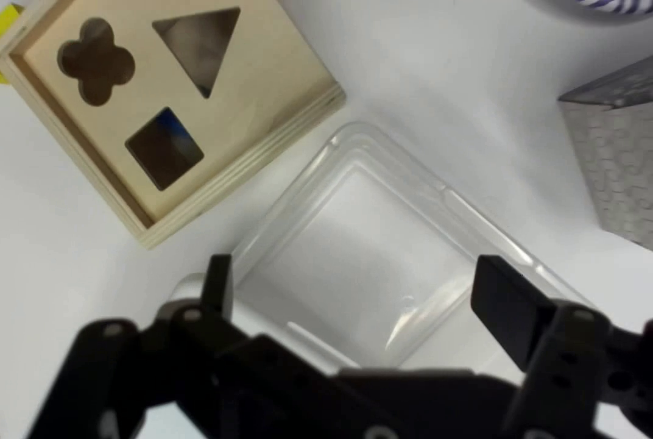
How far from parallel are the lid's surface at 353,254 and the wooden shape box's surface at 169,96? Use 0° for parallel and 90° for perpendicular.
1°
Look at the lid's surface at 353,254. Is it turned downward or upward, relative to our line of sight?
Down
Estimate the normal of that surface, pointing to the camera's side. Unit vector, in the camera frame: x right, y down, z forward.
(-0.04, 0.24, -0.97)
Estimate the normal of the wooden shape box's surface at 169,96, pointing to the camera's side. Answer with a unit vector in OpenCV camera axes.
(-0.04, 0.25, -0.97)
